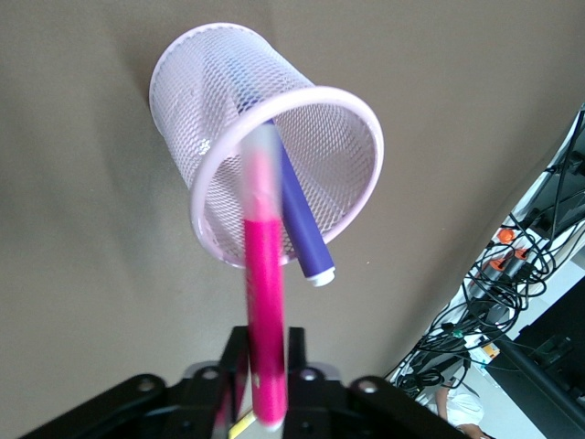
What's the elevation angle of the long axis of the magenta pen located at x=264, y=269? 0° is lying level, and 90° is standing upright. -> 29°
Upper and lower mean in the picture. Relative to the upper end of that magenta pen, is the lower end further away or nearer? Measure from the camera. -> Further away
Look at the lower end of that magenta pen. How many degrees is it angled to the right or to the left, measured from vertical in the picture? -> 1° to the right
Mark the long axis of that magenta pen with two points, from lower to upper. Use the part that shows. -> x=267, y=430 and x=261, y=123
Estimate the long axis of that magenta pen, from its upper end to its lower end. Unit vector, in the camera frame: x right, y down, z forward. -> [0.00, 0.98, 0.21]
